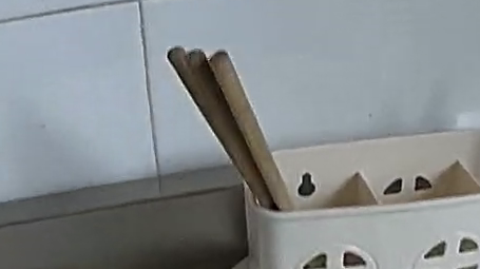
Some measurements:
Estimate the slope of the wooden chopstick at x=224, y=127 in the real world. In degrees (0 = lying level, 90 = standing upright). 64 deg
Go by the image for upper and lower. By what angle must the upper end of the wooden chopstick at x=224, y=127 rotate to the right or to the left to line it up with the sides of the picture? Turn it to the right by 29 deg
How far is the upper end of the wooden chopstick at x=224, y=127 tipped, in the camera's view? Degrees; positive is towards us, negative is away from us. 41
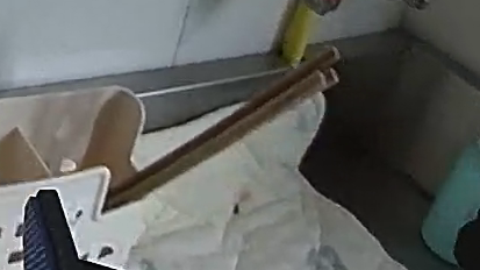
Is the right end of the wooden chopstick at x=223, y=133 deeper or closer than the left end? Closer
